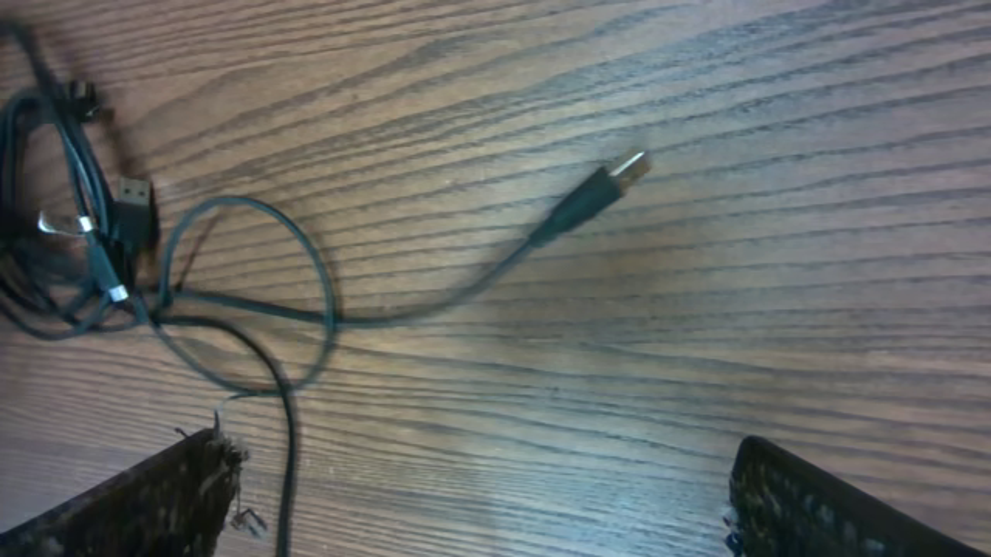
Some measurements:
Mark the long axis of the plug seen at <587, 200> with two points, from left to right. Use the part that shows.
<531, 243> and <647, 155>
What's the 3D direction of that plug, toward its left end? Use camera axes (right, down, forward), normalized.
x=-0.76, y=0.57, z=0.31
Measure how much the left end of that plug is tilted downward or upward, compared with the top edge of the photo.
37° downward
